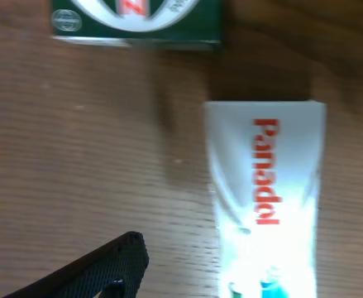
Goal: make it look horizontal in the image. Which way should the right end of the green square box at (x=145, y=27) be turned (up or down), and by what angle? Turn it up by 1°
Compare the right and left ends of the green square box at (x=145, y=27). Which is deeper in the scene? The left end
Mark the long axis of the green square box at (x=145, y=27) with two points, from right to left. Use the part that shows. (x=222, y=29) and (x=51, y=25)
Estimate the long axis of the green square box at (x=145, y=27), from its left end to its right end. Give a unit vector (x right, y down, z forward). [0.98, -0.02, -0.21]
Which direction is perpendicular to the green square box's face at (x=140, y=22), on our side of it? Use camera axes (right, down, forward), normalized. [-0.21, 0.27, -0.94]
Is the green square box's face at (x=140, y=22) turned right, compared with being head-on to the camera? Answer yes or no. No
